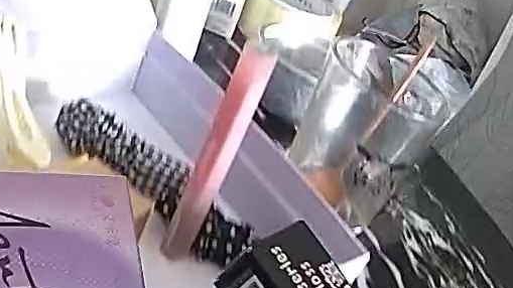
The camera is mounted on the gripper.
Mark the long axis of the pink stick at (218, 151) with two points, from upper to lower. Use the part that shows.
(264, 43) and (169, 258)

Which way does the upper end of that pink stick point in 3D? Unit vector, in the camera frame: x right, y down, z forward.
(0.38, -0.77, -0.51)

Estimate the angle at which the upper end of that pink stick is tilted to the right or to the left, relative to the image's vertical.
24 degrees to the right

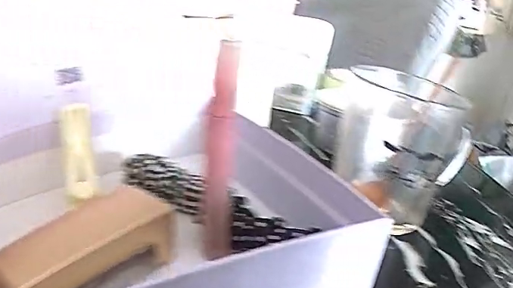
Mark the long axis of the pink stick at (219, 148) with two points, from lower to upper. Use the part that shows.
(213, 258) and (228, 40)

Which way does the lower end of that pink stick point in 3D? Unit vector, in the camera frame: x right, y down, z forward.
(-0.09, 0.92, 0.38)

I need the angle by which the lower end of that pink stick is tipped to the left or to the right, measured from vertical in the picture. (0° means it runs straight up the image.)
4 degrees to the left

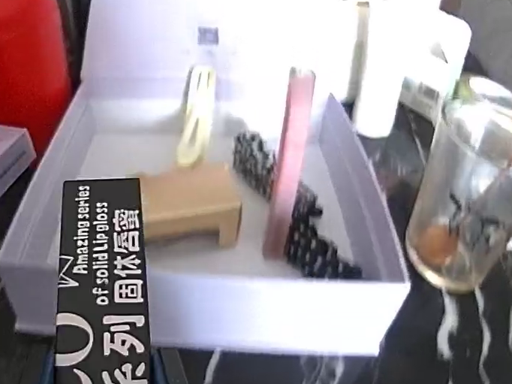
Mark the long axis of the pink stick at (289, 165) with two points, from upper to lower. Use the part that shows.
(303, 70) and (270, 259)

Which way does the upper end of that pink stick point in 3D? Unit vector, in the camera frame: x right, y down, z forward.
(0.12, -0.78, -0.61)

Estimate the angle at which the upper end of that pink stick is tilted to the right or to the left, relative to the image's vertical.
10 degrees to the right

